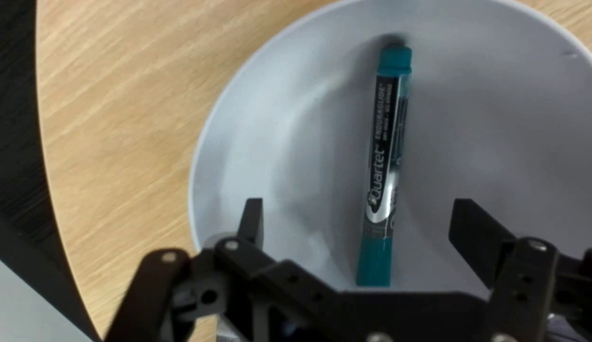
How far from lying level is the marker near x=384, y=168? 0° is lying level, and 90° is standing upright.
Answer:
1°
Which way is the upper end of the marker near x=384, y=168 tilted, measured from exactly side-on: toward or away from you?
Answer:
Toward
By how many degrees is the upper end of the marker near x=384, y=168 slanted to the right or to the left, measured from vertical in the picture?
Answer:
6° right
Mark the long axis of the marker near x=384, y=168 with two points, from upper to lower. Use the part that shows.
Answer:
x=397, y=44 and x=371, y=287
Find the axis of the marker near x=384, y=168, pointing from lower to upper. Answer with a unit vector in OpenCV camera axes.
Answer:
x=0.01, y=-0.93, z=-0.36
